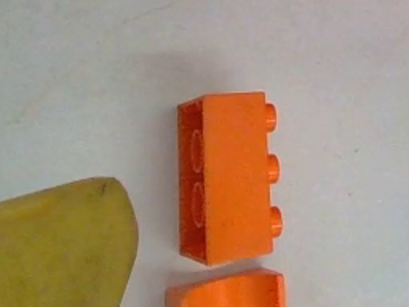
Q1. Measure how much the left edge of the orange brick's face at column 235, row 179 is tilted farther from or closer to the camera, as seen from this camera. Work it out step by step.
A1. Normal (right, down, forward): [0.24, -0.01, -0.97]
Result: 16° closer

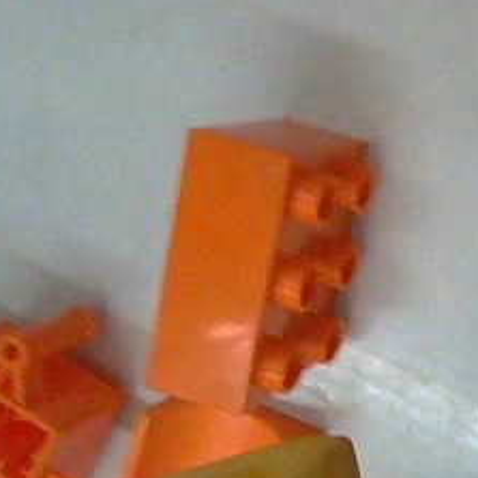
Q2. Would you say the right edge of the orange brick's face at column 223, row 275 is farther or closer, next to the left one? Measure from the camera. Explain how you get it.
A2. Normal (right, down, forward): [-0.54, 0.16, -0.83]
Result: closer

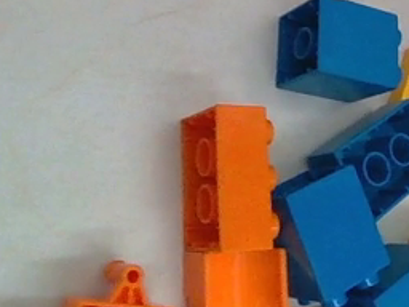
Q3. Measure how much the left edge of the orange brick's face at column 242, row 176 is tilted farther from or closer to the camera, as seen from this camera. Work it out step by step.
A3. Normal (right, down, forward): [0.38, -0.11, -0.92]
Result: 26° closer

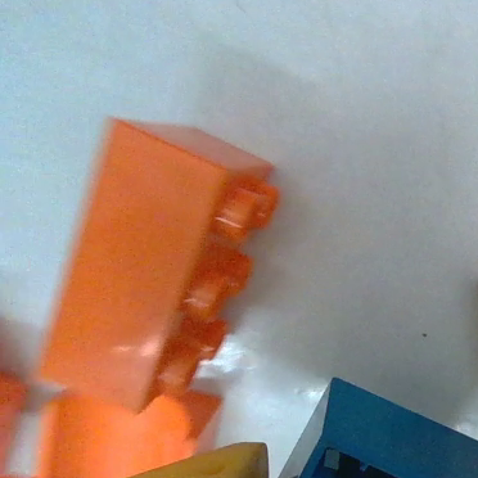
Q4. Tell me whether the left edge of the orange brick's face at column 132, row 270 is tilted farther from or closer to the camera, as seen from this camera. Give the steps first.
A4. Normal (right, down, forward): [-0.30, 0.16, -0.94]
Result: farther

